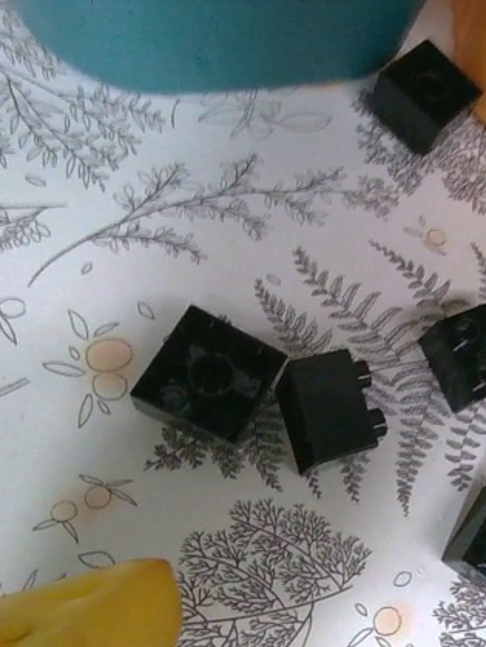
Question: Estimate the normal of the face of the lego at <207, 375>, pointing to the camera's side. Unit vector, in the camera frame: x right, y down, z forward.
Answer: (0.08, -0.33, -0.94)

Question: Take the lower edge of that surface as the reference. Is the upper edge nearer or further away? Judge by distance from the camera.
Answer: further away

